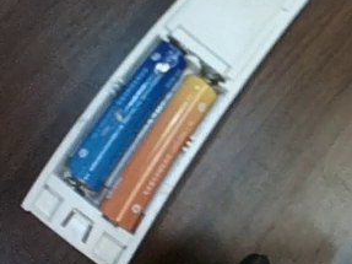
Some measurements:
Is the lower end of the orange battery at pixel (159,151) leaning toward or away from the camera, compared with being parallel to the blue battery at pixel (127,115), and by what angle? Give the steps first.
Ends: lower (114,223); upper (206,82)
Axis, upper to lower (right, down, forward): x=-0.58, y=0.81, z=-0.08
Other ends: lower (79,186); upper (178,49)
Other axis, upper to lower: x=-0.59, y=0.80, z=-0.15
Result: 4 deg away from the camera.
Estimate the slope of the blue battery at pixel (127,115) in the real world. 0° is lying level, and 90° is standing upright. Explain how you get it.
Ends: upper (178,49); lower (79,186)
Axis, lower to upper (right, down, forward): x=0.59, y=-0.80, z=0.15
Up: x=0.04, y=-0.16, z=-0.99
Result: 0 deg.
